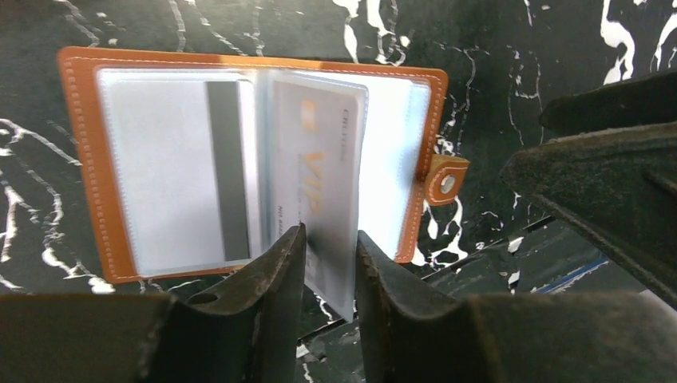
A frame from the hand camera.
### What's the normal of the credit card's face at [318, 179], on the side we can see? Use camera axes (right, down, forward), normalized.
(-0.74, 0.22, -0.64)

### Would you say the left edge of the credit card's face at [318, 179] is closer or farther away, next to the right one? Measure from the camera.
Farther away.

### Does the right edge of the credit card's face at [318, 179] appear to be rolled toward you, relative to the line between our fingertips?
Yes.

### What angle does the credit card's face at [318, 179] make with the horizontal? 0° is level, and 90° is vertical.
65 deg.

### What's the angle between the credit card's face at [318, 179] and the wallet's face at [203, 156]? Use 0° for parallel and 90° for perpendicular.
62 deg.

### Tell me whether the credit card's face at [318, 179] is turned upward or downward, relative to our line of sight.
Down.

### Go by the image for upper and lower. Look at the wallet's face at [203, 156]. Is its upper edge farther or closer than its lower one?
Closer.

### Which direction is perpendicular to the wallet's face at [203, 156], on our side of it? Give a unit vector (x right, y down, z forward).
(0.24, 0.36, -0.90)

